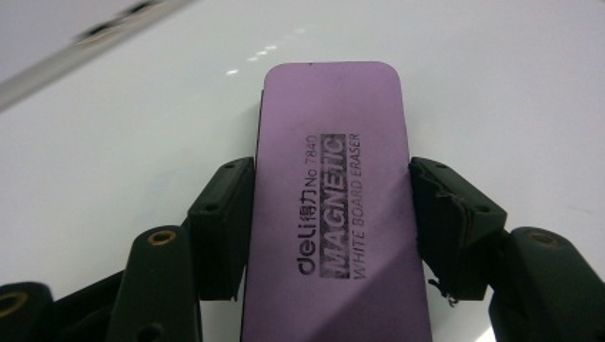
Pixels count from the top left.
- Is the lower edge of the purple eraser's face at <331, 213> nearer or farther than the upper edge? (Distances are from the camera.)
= Nearer.
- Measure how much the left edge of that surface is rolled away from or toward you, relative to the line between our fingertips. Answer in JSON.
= {"direction": "away", "degrees": 2}
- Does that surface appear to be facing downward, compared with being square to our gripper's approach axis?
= No.
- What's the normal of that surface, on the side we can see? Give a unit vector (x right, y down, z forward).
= x=-0.04, y=-0.37, z=-0.93
